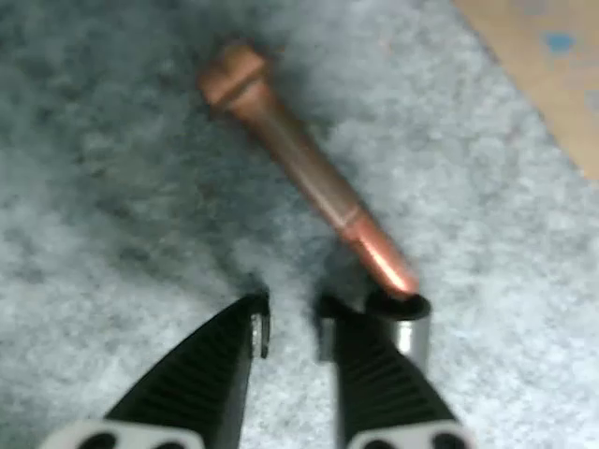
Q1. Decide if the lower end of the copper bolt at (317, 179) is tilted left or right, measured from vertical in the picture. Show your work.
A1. Ends: lower (412, 295); upper (217, 55)
Result: right

